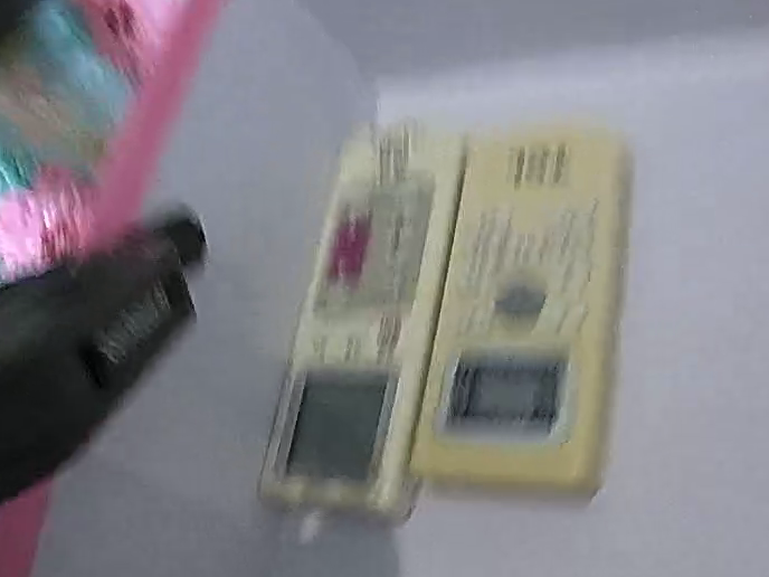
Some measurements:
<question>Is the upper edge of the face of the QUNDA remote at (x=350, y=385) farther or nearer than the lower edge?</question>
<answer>Farther</answer>
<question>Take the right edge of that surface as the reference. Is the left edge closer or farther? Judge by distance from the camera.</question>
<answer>Farther</answer>
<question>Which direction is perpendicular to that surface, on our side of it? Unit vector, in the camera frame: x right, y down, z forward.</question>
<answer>x=-0.49, y=-0.43, z=-0.76</answer>
